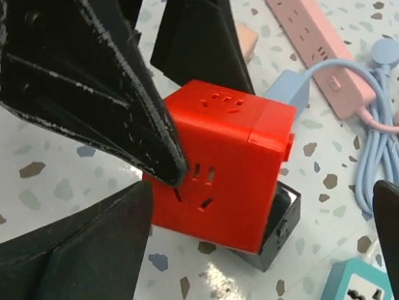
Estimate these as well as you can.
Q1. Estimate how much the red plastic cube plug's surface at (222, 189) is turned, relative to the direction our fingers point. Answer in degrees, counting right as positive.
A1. -7

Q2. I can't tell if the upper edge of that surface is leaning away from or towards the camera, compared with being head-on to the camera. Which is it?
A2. Towards

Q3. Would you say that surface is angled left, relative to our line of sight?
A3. Yes

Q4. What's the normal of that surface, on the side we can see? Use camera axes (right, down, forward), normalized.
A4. x=-0.27, y=0.39, z=-0.88

